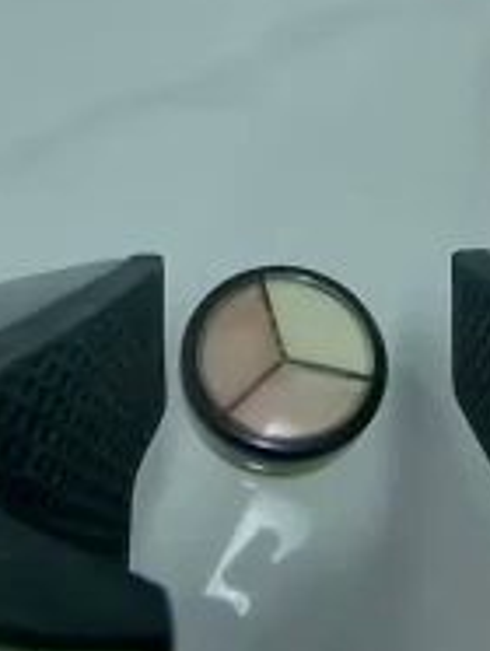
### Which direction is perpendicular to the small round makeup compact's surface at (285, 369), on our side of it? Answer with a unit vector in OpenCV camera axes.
(0.05, -0.39, -0.92)

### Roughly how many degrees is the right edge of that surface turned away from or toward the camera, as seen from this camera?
Away from the camera by 6 degrees.

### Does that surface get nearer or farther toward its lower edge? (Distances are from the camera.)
Nearer.

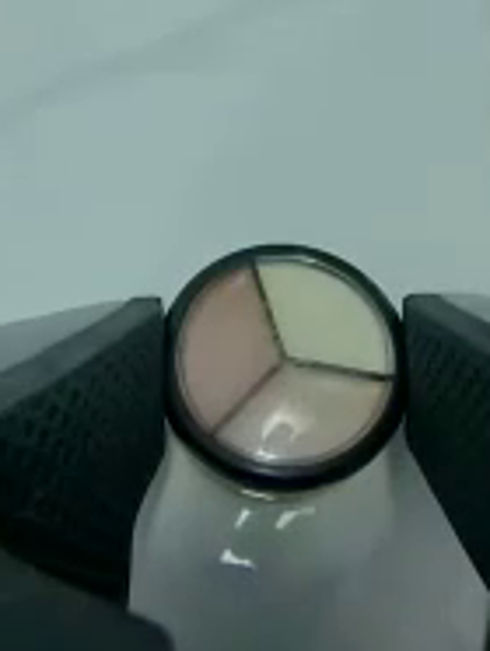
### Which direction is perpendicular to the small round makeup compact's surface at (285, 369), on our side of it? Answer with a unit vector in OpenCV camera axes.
(0.03, -0.33, -0.94)

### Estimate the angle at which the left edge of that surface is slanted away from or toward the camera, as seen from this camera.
Toward the camera by 5 degrees.

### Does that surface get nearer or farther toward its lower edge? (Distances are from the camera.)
Nearer.

